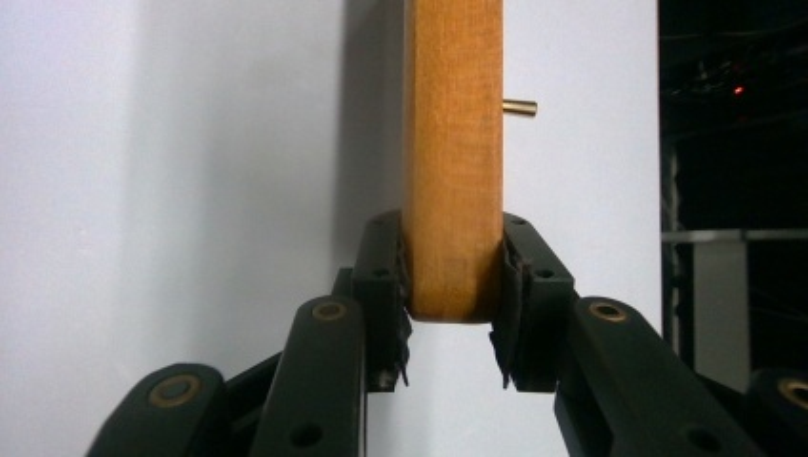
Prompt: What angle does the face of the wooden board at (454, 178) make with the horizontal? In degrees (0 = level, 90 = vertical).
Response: 35°.

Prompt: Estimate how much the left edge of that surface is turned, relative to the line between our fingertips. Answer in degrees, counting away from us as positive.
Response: -2

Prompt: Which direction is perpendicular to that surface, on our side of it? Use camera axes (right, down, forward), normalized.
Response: [0.05, -0.01, -1.00]

